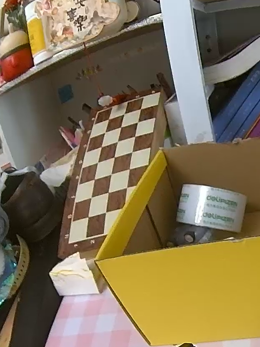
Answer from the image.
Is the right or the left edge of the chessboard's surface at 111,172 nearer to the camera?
right
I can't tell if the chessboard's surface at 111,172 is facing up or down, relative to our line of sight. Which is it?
up
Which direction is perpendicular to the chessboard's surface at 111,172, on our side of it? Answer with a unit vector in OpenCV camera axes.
[-0.45, -0.55, -0.71]
